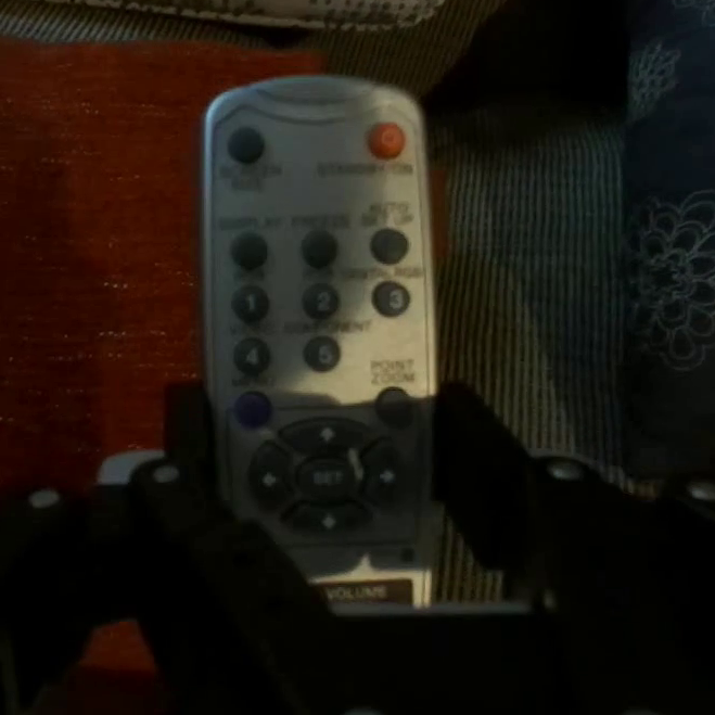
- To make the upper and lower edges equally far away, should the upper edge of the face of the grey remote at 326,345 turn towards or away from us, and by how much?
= 0°
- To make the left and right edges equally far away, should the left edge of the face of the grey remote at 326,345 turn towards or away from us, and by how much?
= turn it away from us by 12°
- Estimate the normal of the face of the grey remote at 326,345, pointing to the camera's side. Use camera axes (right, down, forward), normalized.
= (0.24, 0.01, -0.97)
